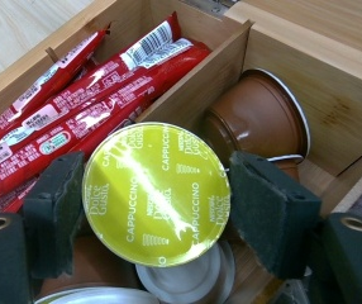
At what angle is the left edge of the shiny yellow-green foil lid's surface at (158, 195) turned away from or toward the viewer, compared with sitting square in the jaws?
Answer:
0 deg
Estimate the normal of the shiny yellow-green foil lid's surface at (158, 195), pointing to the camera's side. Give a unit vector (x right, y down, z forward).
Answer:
(0.18, -0.29, -0.94)
